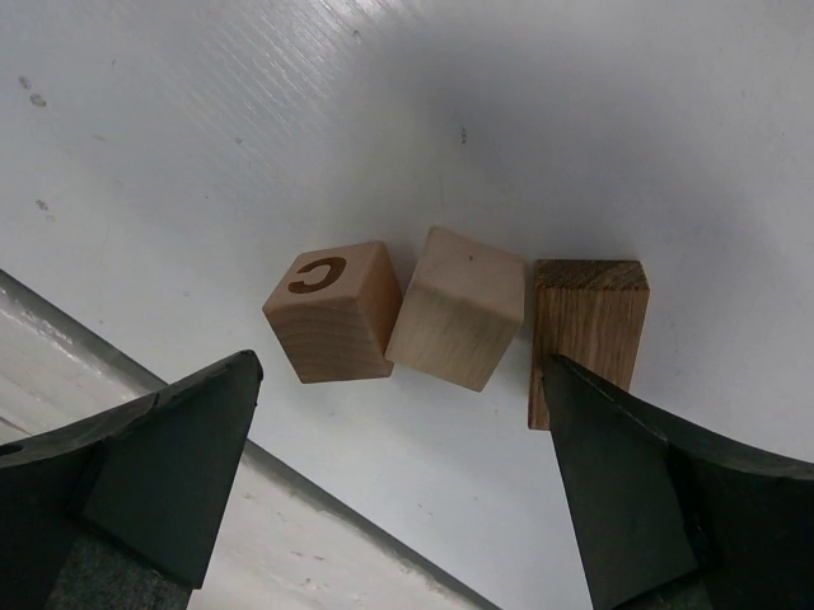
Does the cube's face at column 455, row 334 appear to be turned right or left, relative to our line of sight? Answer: left
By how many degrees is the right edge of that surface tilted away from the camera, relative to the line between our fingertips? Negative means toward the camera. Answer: -11
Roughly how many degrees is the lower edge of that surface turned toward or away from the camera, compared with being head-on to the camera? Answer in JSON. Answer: {"direction": "away", "degrees": 34}
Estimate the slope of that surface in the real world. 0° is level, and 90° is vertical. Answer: 5 deg
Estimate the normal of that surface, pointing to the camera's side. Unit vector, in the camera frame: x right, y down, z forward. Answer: (-0.22, 0.51, -0.83)
